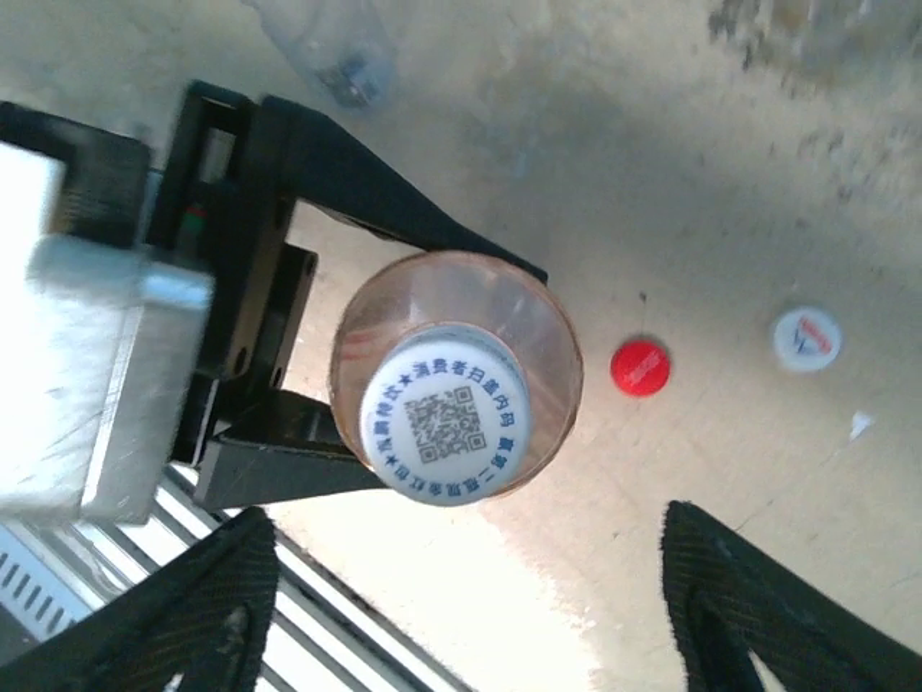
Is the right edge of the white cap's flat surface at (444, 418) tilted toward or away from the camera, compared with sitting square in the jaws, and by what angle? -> 0 deg
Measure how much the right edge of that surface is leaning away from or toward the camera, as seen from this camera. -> 3 deg toward
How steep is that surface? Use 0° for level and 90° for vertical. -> 14 deg
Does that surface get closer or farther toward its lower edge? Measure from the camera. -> Farther
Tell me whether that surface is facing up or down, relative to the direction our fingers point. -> Up
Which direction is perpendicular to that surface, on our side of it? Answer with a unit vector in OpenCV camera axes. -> (-0.02, 0.10, -1.00)
